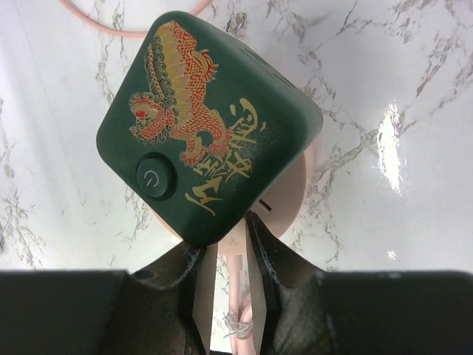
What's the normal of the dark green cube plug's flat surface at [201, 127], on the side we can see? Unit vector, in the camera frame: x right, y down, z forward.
x=-0.33, y=0.24, z=-0.91
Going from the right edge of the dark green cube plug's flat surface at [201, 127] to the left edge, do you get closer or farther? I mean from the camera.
farther
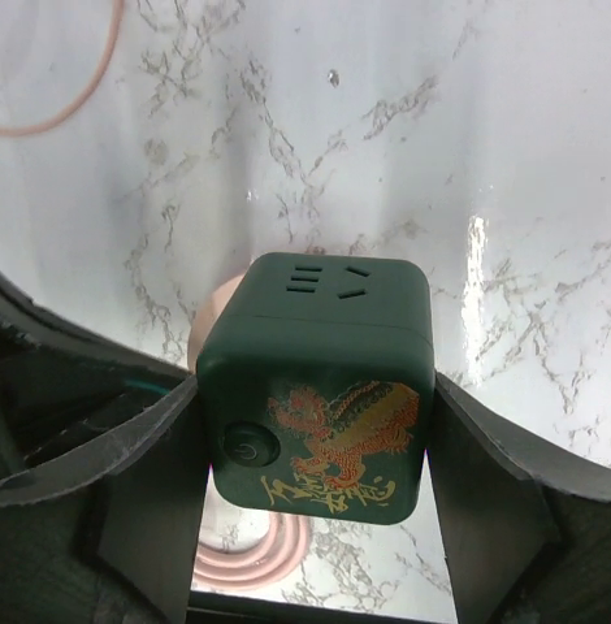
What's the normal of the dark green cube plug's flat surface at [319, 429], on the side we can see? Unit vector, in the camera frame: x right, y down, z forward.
x=-0.18, y=0.43, z=-0.88
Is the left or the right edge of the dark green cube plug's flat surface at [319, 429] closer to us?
right
